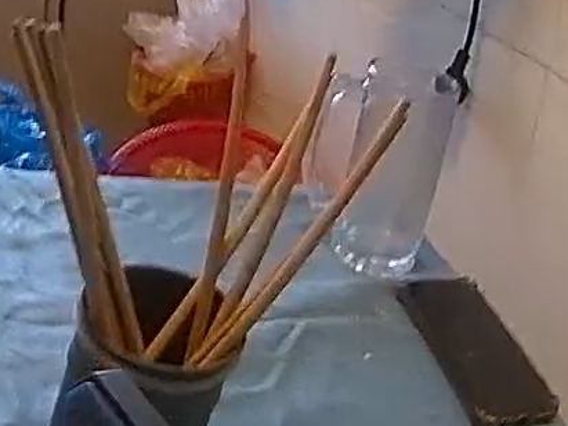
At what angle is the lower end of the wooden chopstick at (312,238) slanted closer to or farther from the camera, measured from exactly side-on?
1° farther
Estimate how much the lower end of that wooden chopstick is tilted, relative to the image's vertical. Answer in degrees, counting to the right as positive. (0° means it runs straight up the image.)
-38
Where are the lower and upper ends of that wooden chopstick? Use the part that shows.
(204,366) and (408,102)
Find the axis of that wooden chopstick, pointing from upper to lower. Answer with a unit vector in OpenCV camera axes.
x=-0.64, y=0.77, z=0.02
